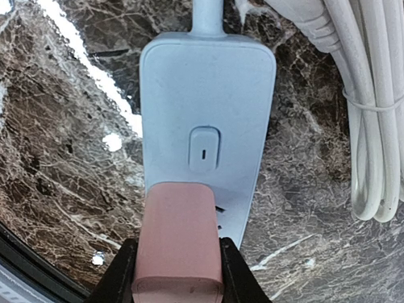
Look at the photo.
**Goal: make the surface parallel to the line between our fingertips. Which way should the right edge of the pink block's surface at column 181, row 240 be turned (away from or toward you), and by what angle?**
turn it 2 deg toward me

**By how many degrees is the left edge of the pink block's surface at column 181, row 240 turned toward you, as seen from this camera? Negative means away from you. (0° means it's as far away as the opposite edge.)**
3

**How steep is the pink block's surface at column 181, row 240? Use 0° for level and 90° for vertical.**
84 deg

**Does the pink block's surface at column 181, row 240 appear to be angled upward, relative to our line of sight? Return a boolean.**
true

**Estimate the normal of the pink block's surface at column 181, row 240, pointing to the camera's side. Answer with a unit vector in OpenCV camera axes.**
[0.08, -0.78, -0.62]

